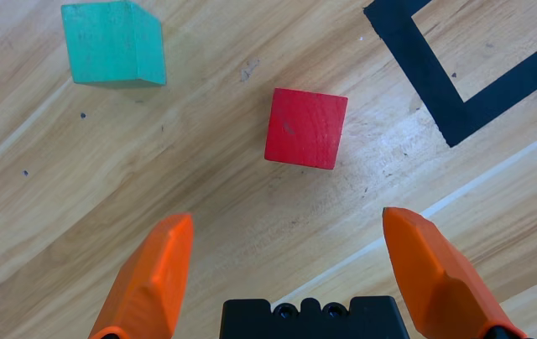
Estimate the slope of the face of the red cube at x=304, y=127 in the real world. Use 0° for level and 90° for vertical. 3 degrees
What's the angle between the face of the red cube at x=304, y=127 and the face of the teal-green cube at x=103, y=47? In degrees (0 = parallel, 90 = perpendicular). 3 degrees
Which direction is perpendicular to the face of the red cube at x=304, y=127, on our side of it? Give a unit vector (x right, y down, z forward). [-0.05, 0.13, -0.99]
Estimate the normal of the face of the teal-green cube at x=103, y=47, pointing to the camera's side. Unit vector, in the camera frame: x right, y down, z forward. [-0.10, 0.16, -0.98]
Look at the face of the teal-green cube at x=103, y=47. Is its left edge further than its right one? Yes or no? yes
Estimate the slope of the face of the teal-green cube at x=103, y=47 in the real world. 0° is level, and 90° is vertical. 1 degree
